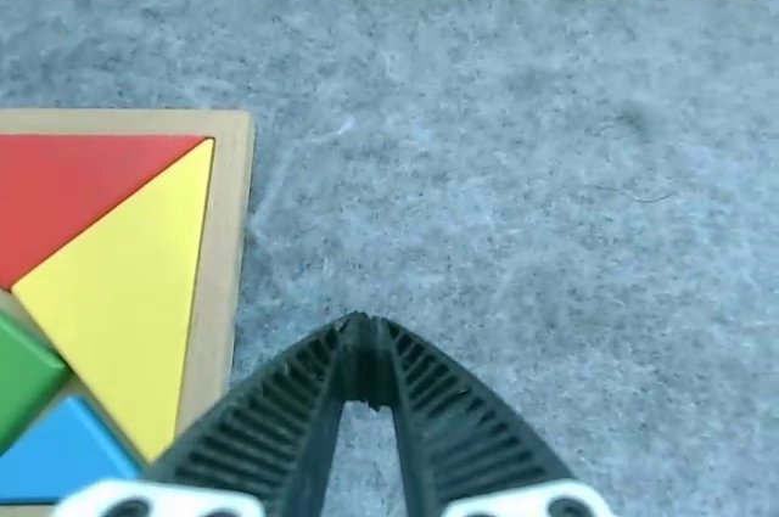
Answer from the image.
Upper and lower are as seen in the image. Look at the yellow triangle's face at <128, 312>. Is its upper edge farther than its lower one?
yes
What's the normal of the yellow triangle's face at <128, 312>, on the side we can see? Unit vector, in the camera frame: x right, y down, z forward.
(0.03, -0.31, -0.95)
